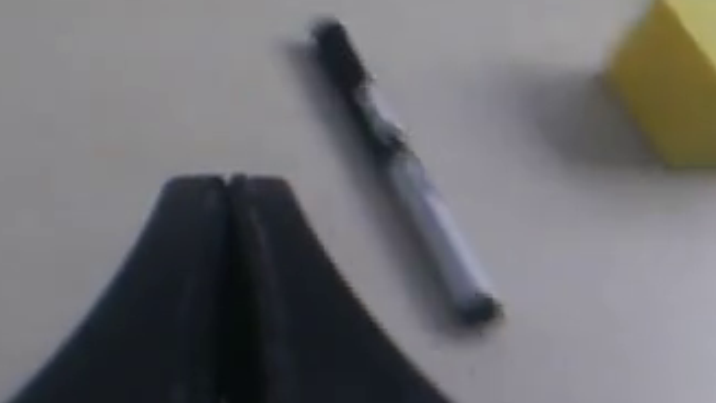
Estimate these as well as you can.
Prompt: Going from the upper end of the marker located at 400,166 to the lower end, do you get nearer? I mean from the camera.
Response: yes

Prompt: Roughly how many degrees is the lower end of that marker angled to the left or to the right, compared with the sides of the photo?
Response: right by 30°

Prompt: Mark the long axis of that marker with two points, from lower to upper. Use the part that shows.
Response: 489,322 and 318,23

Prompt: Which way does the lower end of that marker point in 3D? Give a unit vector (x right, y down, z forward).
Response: x=0.43, y=0.81, z=-0.40

